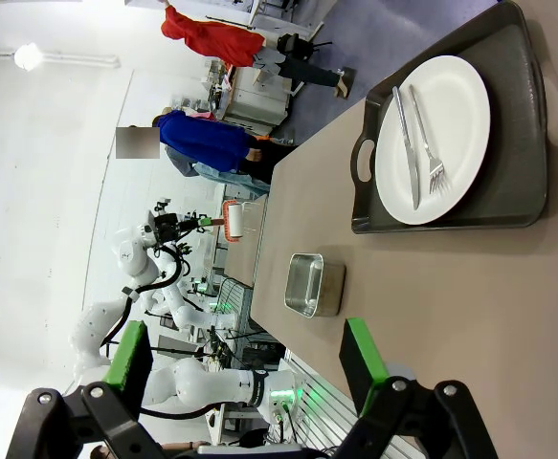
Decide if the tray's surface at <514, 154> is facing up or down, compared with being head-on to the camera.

up

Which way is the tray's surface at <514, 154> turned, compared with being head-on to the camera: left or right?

left

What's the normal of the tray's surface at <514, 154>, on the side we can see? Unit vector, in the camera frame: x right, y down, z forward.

[-0.91, -0.18, -0.36]

